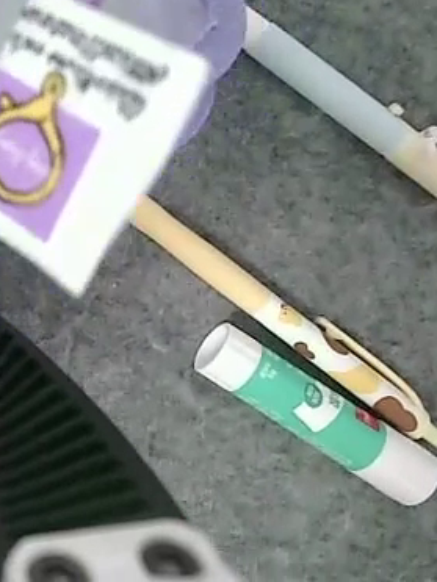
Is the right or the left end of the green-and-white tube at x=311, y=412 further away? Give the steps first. Ends: right x=435, y=491; left x=202, y=343
Axis, left to right (right, down, forward): [0.80, 0.52, 0.29]
Result: Right
